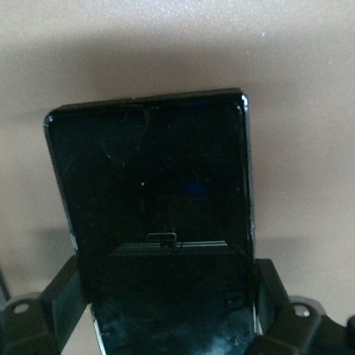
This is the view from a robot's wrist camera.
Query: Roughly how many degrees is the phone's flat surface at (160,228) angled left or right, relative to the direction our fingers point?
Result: 3° left
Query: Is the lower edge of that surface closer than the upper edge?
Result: no
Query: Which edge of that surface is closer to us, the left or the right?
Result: right
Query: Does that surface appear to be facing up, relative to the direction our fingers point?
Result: no
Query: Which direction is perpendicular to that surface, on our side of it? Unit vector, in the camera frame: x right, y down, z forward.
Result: x=-0.09, y=0.36, z=-0.93
